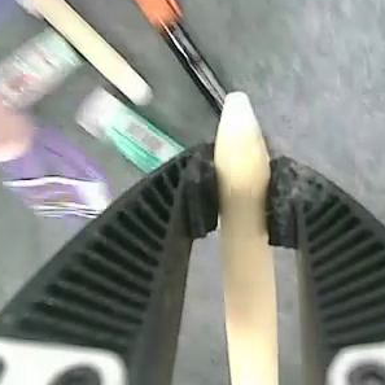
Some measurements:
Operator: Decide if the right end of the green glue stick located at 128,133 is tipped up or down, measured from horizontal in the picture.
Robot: Down.
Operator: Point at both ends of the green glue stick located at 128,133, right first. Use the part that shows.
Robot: 173,164 and 82,102
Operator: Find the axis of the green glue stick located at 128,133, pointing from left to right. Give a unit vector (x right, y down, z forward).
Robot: x=0.83, y=0.56, z=0.00
